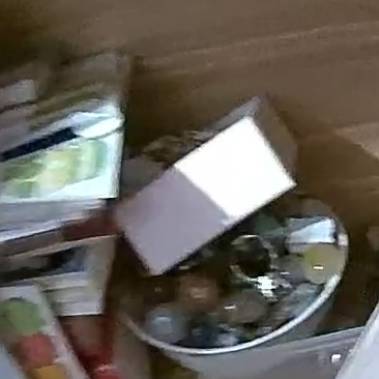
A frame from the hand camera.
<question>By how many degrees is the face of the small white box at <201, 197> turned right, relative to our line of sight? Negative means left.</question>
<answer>-9</answer>
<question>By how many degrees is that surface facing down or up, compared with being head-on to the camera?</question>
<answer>down by 19 degrees</answer>
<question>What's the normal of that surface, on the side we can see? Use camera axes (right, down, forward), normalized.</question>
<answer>x=-0.16, y=0.31, z=-0.94</answer>
